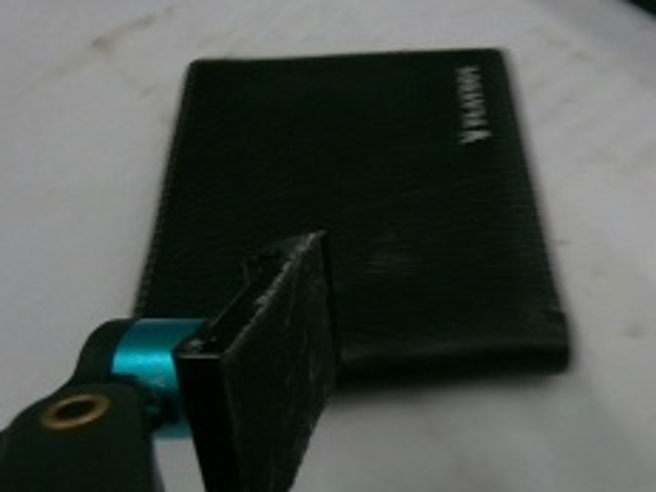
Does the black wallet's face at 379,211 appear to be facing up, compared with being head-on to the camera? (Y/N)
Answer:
Y
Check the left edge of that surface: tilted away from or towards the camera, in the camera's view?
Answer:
away
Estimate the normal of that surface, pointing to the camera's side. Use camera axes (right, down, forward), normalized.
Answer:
(-0.23, -0.61, -0.75)
